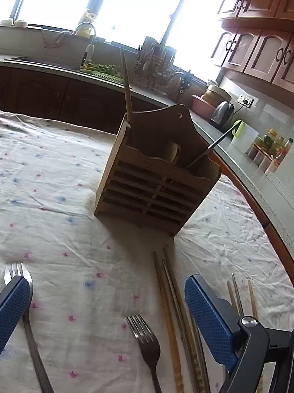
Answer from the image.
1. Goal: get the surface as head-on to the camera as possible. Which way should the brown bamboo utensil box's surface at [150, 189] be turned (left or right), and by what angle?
Turn it left by 8°
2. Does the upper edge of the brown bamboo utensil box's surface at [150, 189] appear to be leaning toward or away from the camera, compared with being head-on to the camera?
Toward
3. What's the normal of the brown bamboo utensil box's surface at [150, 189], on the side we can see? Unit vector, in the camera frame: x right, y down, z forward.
(0.10, 0.60, -0.79)
